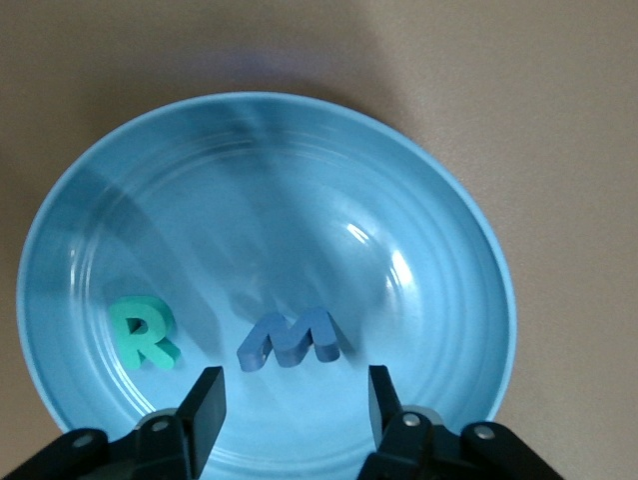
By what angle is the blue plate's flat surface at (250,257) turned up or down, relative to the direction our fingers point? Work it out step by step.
Normal (right, down, forward): (-0.02, 0.28, -0.96)
Fingers: (0.00, -0.11, 0.99)
Result: Down by 10°

